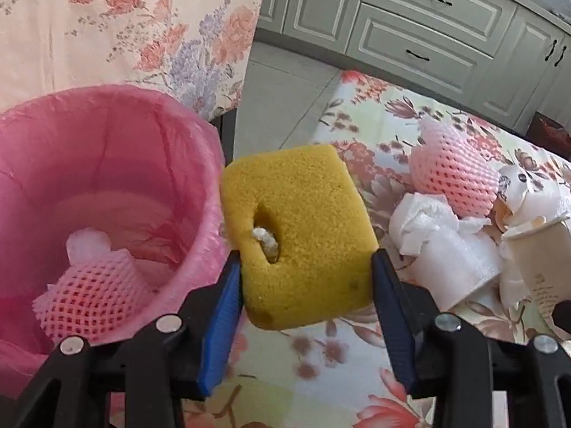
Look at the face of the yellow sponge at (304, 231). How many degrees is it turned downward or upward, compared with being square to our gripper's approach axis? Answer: Up by 42 degrees.
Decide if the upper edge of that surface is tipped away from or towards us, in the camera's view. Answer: Away.
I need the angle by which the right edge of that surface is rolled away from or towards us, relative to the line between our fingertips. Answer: Away by 5 degrees.
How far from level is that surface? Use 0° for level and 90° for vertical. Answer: 17 degrees.
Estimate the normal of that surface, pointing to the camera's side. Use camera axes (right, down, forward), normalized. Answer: x=0.04, y=-0.35, z=-0.94
